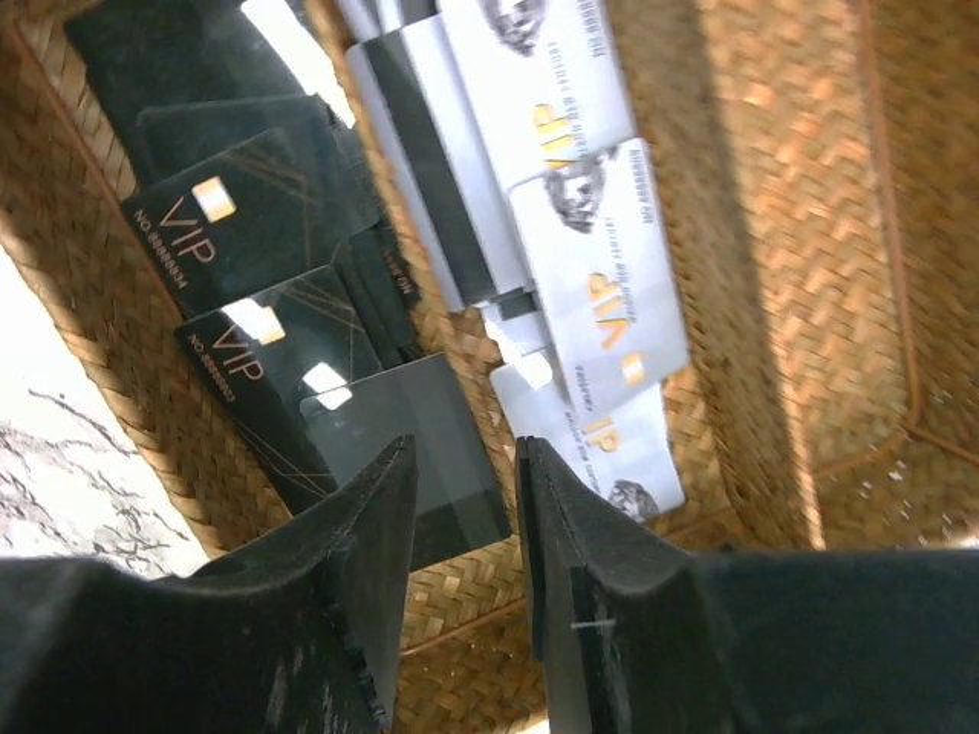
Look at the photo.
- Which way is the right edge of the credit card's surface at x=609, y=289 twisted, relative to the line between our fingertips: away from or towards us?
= away
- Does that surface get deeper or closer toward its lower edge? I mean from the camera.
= deeper
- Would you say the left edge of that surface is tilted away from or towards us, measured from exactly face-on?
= towards
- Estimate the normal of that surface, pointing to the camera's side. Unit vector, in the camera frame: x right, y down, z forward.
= x=0.31, y=0.27, z=-0.91
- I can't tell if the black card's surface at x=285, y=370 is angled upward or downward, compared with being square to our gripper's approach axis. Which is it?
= up
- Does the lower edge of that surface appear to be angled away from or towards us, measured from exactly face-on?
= away
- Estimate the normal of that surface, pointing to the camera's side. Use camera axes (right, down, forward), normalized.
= x=0.19, y=0.31, z=-0.93
